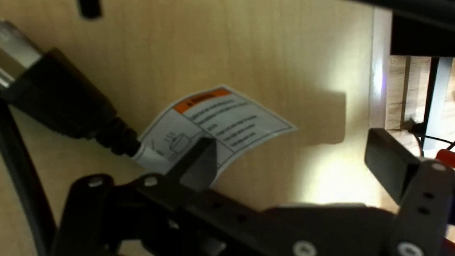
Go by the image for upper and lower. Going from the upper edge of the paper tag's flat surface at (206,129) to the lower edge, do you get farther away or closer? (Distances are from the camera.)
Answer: Farther away
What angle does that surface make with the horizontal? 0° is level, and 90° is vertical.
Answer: 8°
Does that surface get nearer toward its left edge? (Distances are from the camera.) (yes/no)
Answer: Yes
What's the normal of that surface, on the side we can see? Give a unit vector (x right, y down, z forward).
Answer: (0.26, 0.14, -0.96)
